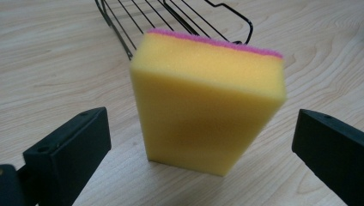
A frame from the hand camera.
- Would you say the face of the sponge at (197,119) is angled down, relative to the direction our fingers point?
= Yes.
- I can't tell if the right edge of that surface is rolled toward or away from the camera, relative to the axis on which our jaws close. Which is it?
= Toward.
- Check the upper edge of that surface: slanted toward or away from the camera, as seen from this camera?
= Toward.
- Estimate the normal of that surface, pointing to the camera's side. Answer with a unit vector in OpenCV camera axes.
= [-0.19, 0.76, -0.62]
